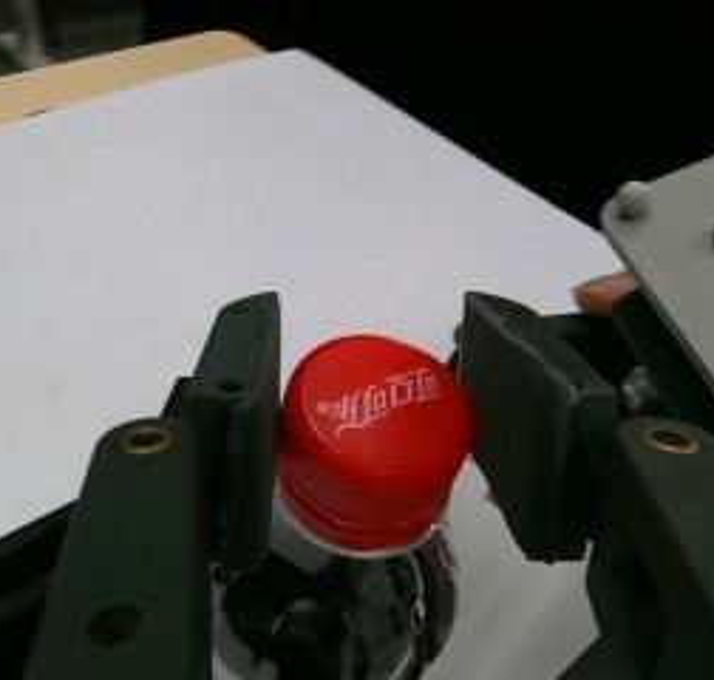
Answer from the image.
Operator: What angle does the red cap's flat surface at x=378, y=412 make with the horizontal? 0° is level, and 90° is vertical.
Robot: 4 deg
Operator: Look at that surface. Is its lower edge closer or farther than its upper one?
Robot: Closer
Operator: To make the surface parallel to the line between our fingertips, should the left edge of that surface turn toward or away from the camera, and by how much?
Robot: Turn it 8 deg away from the camera
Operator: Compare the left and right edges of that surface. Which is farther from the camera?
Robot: The right edge
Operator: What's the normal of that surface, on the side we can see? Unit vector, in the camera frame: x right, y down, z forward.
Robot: x=0.17, y=-0.68, z=-0.71
